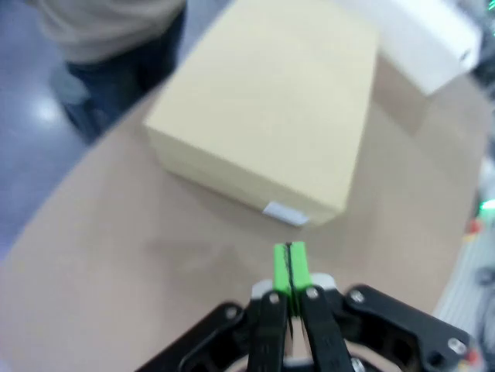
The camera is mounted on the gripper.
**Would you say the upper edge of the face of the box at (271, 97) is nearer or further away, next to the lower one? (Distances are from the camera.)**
further away

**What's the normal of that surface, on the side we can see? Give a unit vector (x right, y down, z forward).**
(0.22, -0.27, -0.94)

